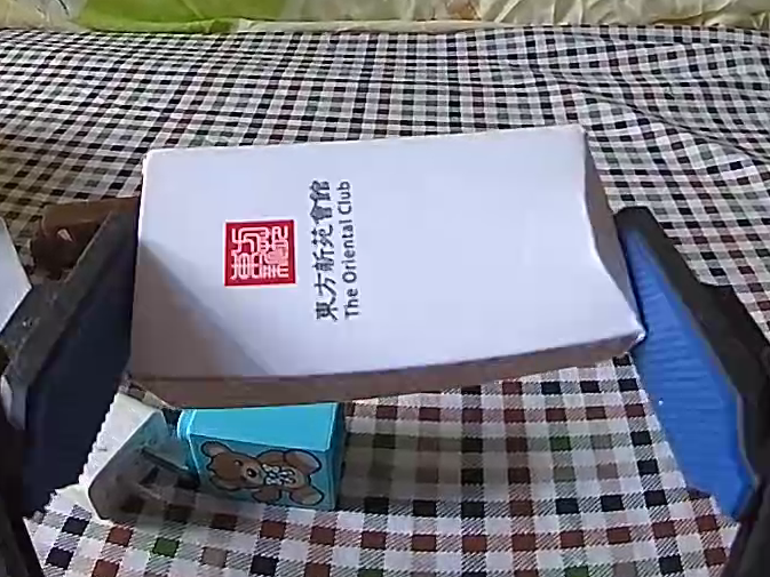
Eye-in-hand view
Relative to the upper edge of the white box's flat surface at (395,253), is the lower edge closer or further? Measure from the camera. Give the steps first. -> Normal (right, down, forward): (-0.01, -0.34, -0.94)
Result: Closer.
